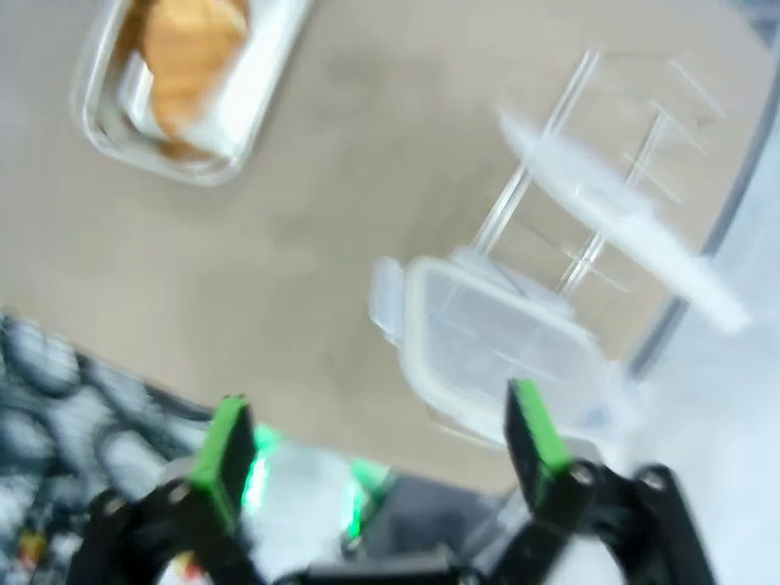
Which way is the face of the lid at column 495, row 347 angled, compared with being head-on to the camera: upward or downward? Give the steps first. Normal (right, down, forward): x=0.48, y=-0.73, z=-0.48
Result: Up.
